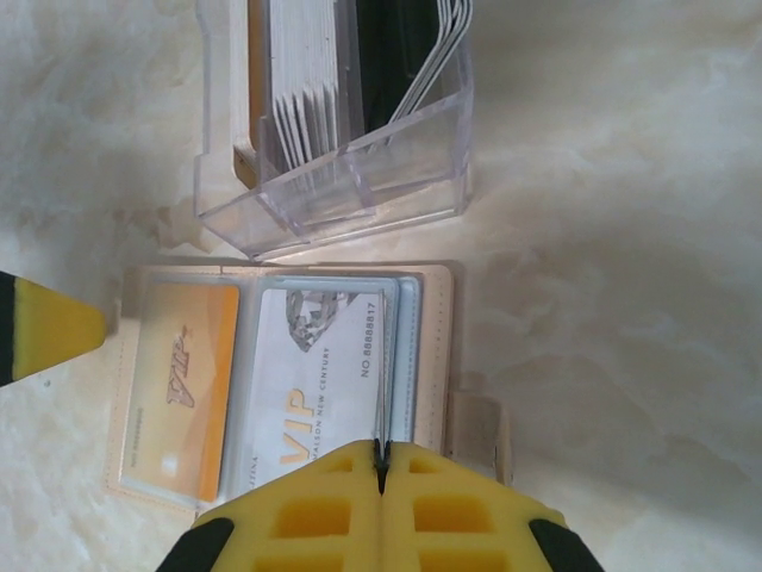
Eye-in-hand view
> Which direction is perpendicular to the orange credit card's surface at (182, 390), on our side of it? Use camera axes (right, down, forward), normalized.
[-0.49, -0.20, -0.85]
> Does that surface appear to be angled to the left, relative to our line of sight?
Yes
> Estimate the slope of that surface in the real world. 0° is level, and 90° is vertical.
4 degrees
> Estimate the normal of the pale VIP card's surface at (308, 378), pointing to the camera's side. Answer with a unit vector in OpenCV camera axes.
[-0.43, -0.28, -0.86]
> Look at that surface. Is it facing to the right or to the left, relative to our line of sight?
Left
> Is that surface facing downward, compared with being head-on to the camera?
No
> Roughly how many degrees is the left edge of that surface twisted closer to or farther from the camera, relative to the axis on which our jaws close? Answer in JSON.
{"direction": "farther", "degrees": 25}
